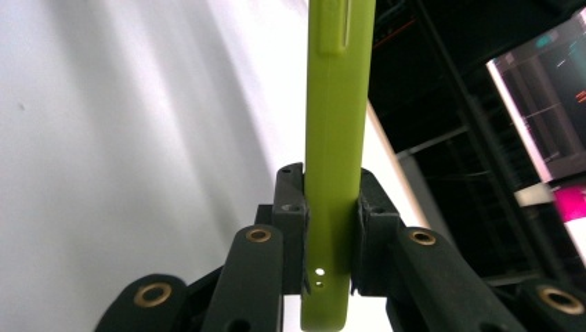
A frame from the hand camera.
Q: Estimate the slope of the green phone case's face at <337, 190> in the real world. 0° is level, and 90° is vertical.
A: 64°.
